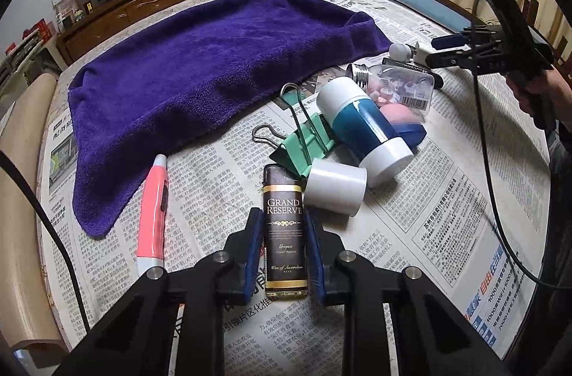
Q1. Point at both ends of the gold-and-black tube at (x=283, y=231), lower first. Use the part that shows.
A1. (x=288, y=297) and (x=278, y=163)

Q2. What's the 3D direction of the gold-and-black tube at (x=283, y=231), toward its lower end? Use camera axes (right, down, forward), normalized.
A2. x=0.08, y=0.93, z=-0.36

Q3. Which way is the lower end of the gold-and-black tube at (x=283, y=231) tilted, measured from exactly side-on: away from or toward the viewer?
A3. toward the viewer

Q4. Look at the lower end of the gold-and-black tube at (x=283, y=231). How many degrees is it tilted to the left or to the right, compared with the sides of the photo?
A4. to the right by 4 deg

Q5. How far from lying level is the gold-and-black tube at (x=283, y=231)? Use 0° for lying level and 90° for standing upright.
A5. 3 deg

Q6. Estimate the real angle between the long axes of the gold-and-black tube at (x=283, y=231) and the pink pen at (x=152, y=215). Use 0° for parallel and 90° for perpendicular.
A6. 6 deg

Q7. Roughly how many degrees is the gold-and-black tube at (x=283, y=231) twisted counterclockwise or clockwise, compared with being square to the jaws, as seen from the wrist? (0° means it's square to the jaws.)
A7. counterclockwise by 5 deg

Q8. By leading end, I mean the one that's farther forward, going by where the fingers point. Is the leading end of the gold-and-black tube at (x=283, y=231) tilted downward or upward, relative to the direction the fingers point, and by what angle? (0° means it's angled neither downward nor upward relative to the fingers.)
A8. upward by 46 deg

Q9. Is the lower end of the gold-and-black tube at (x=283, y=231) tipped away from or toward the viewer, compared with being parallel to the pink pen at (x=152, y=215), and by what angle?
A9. away from the viewer by 5 deg

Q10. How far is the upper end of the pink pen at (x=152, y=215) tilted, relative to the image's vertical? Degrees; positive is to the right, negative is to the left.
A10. 6

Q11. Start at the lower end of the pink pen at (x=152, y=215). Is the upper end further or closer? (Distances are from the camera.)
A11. further

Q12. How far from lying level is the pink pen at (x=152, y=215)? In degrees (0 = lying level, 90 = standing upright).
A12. 1 deg

